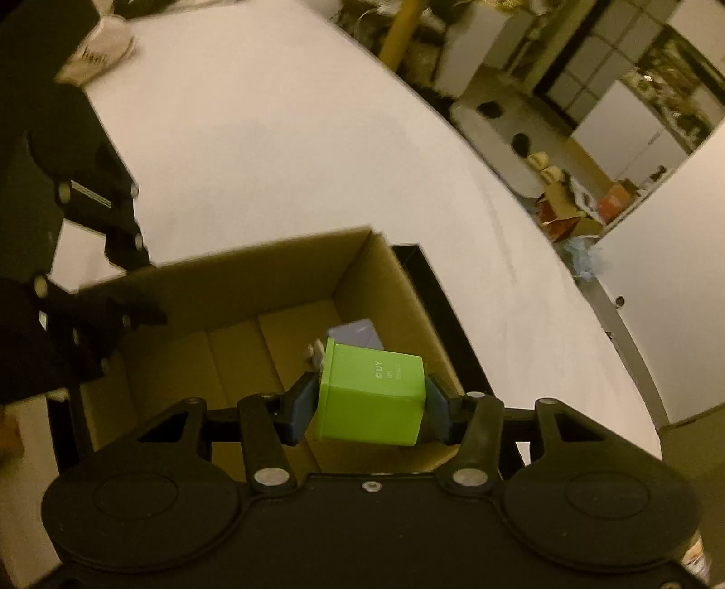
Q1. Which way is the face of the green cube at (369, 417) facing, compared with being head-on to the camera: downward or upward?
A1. downward

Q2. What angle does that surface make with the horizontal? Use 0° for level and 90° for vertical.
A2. 42°

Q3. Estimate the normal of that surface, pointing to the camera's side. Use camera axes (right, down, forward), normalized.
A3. [0.04, 0.21, -0.98]

